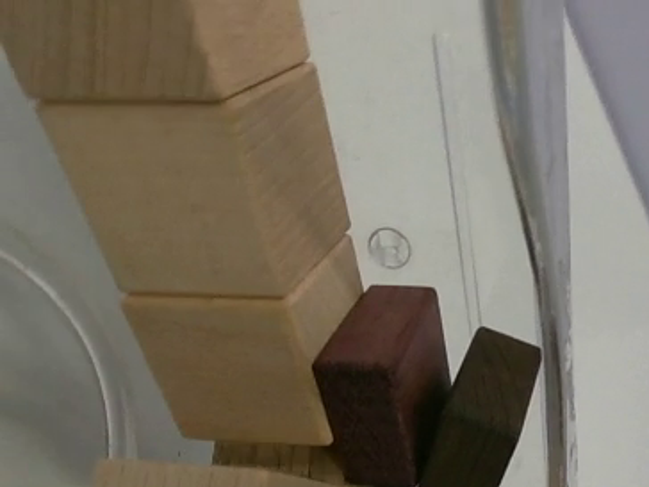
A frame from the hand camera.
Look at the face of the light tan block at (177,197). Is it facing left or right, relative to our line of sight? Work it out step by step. Normal (right, down, forward): [-0.29, 0.43, -0.85]
Result: left
